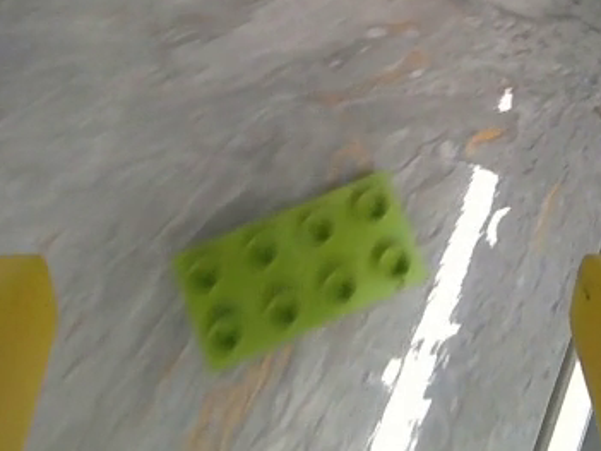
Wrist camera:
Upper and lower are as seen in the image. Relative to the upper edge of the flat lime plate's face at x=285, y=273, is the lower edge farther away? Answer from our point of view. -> Yes
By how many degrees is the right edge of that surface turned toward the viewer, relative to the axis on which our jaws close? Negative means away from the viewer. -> -6
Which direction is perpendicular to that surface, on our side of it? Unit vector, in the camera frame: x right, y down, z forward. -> (0.09, 0.13, -0.99)
